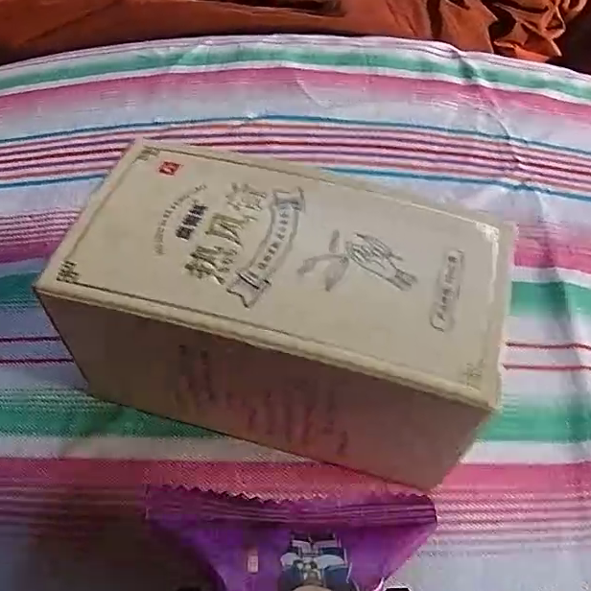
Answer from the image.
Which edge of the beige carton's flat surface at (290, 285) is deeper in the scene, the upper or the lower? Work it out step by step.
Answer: Normal (right, down, forward): x=0.04, y=-0.61, z=-0.79
Result: upper
